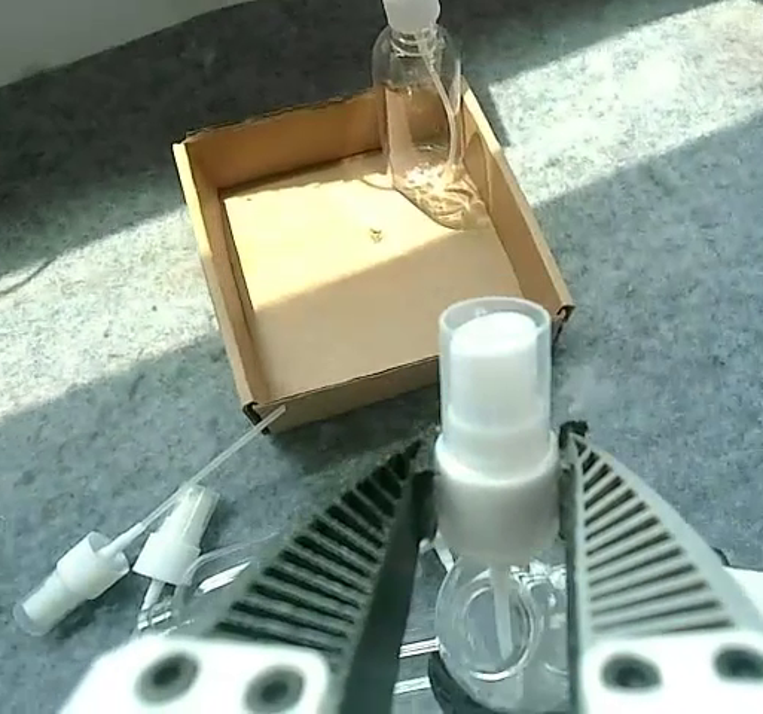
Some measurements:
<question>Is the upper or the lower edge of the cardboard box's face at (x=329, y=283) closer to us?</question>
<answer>The lower edge</answer>
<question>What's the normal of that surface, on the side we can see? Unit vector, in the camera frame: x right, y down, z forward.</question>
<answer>x=-0.07, y=-0.39, z=-0.92</answer>
